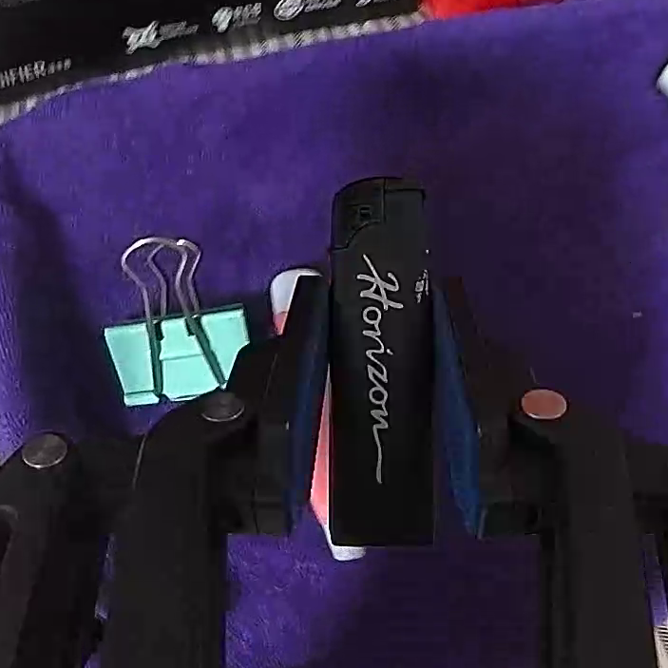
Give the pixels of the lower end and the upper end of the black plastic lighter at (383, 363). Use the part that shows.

(389, 545) and (376, 178)

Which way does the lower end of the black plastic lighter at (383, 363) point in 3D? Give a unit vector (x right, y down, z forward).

[0.01, 0.99, -0.16]

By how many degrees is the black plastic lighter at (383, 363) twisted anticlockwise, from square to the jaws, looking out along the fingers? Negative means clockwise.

2

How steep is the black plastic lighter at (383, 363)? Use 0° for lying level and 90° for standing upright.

7 deg

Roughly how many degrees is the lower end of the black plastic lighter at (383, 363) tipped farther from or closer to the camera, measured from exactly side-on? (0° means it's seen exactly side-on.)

Closer by 7 deg

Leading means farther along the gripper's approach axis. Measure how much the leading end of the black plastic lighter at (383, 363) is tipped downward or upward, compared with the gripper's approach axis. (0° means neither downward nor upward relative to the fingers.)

Up by 47 deg

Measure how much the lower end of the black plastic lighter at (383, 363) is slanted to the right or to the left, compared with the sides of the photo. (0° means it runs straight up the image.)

Right by 2 deg

